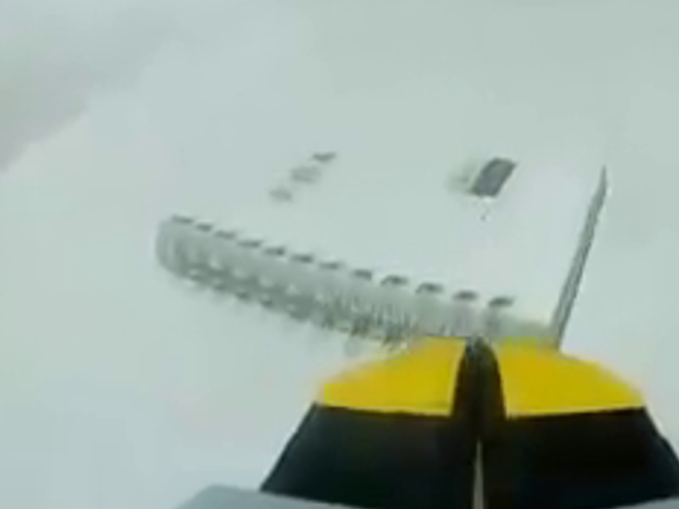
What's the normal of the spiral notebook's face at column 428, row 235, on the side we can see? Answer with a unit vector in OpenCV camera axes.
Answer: x=-0.14, y=-0.78, z=-0.61
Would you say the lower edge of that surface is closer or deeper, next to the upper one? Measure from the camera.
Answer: closer
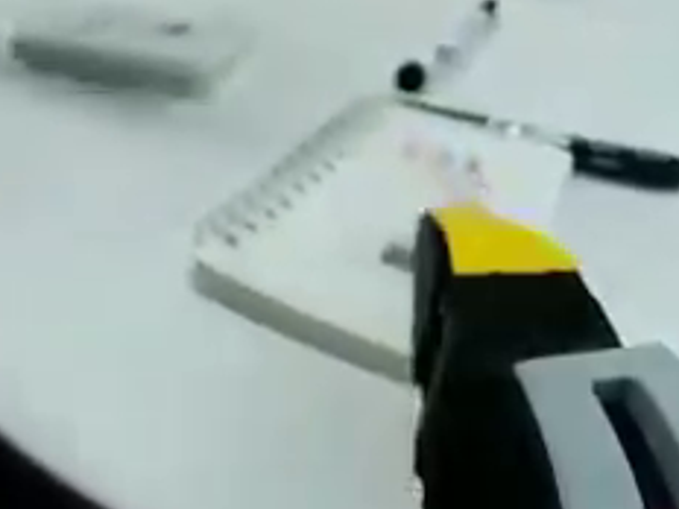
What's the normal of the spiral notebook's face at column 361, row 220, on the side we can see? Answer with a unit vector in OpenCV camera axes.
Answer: x=0.09, y=-0.73, z=-0.68
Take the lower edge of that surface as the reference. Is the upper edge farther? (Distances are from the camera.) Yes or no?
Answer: yes
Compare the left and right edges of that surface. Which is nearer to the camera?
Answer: left
